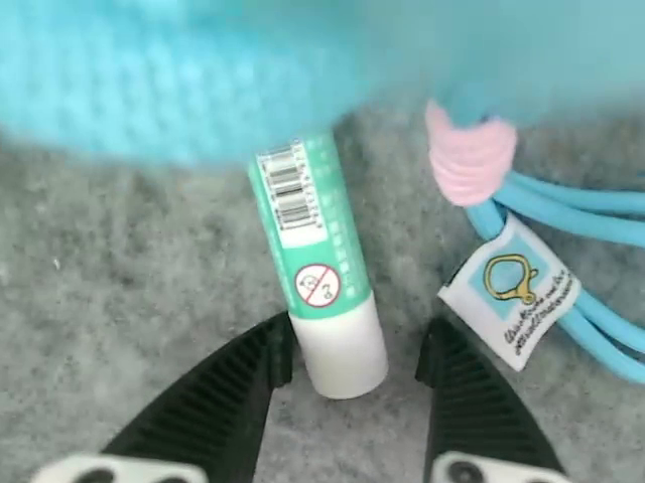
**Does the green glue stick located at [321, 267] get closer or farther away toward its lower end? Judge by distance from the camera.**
farther away

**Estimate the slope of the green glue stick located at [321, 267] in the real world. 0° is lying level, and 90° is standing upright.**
3 degrees

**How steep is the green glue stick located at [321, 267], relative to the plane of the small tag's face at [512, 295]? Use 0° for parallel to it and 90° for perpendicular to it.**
0 degrees

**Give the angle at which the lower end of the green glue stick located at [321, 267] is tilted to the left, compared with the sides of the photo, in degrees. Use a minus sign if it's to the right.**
-16

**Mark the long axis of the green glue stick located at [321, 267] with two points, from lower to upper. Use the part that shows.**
[357, 395] and [286, 142]

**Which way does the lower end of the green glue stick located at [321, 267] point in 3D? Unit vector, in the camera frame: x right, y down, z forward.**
(0.25, 0.92, 0.28)

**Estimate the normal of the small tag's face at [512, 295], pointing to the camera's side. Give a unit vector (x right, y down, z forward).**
(0.01, 0.28, -0.96)

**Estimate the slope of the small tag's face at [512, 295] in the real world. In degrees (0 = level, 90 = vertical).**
4 degrees

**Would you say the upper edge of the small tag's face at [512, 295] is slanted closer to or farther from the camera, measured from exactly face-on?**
closer

